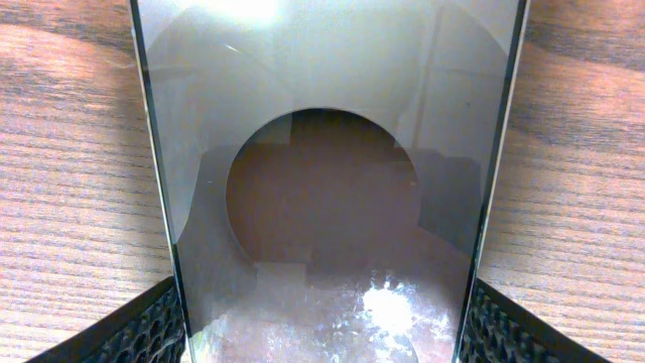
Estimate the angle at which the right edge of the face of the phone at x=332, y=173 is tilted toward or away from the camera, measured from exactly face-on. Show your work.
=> Normal (right, down, forward): [0.00, 0.31, -0.95]
Result: Away by 2°
